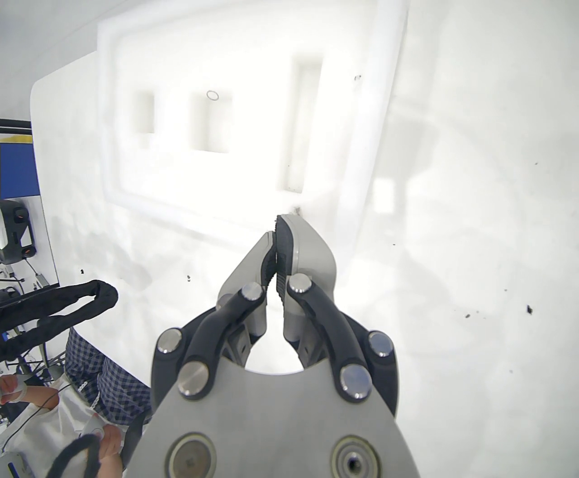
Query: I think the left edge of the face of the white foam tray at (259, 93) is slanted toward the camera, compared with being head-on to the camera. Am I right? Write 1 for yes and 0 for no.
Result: 0
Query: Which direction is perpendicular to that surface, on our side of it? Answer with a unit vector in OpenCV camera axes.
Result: x=-0.36, y=0.27, z=-0.89
